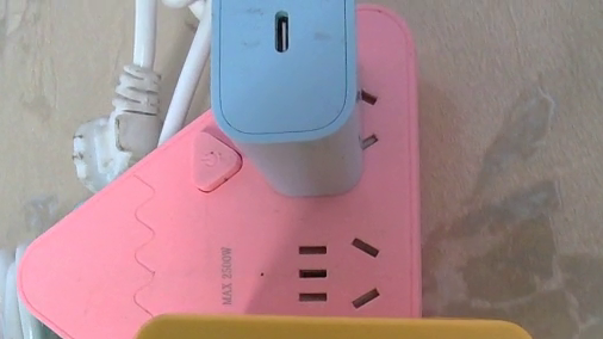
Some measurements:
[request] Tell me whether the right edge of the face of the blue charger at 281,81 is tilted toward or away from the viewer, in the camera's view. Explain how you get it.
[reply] Normal (right, down, forward): [-0.15, -0.21, -0.97]
Result: Toward.
